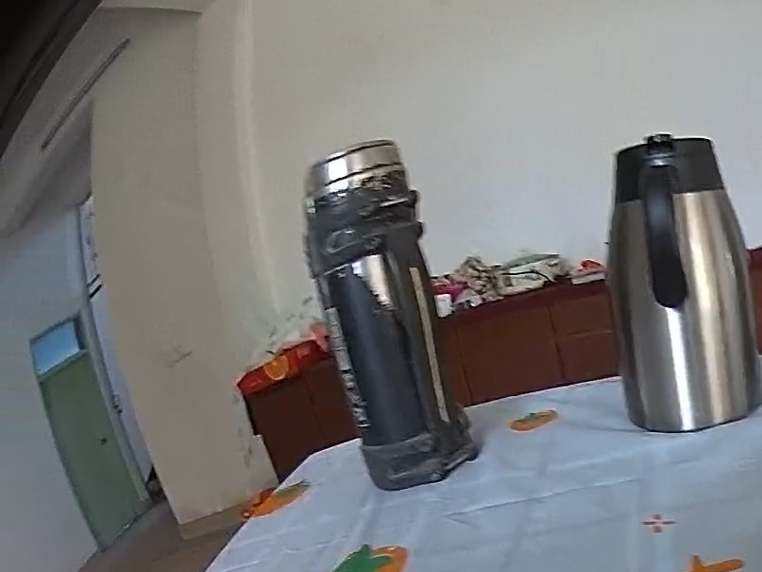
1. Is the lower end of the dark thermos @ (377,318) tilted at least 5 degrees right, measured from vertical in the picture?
yes
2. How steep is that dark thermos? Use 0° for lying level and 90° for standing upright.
88 degrees
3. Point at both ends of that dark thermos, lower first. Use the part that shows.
(428,486) and (346,148)
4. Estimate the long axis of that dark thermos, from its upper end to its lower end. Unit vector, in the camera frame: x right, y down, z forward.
(0.28, 0.96, -0.03)
